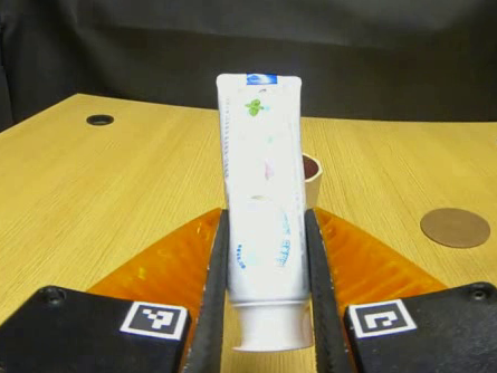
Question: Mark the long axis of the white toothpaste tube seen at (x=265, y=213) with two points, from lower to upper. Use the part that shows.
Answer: (x=273, y=351) and (x=258, y=73)

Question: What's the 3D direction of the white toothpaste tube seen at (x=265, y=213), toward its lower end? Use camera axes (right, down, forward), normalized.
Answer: [0.02, 0.97, -0.23]

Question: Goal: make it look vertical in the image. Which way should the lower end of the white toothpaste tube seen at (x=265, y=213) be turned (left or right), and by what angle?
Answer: turn it 3° left

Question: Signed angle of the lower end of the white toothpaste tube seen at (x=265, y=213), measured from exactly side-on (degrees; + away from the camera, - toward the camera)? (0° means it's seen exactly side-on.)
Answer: -10

